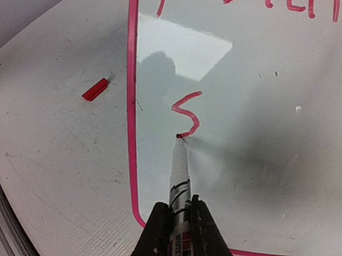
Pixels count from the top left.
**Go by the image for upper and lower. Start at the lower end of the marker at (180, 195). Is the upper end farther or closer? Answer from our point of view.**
Farther

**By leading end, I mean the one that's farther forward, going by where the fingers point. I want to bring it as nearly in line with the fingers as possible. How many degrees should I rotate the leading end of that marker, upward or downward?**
Turn it 7° up

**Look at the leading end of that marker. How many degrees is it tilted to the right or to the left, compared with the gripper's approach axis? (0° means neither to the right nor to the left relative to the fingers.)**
0°

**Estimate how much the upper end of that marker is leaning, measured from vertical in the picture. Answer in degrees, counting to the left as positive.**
0

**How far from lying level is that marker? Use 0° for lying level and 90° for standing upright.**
33°

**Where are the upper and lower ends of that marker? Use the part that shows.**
(179, 134) and (180, 255)

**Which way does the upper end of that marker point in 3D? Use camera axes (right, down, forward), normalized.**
(0.03, -0.47, 0.88)

